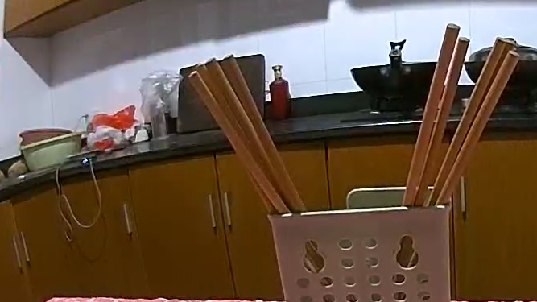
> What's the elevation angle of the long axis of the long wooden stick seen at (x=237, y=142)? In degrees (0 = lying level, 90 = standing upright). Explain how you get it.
Ends: upper (x=194, y=69); lower (x=284, y=214)
Axis, lower to upper (right, down, forward): x=-0.51, y=-0.81, z=-0.29
Up: x=-0.11, y=-0.99, z=-0.08
Result: 62 deg.
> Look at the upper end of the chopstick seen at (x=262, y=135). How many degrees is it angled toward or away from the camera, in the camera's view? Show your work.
Ends: upper (x=227, y=56); lower (x=299, y=213)
Axis, lower to upper (right, down, forward): x=-0.43, y=-0.87, z=-0.27
Result: 14 deg toward.
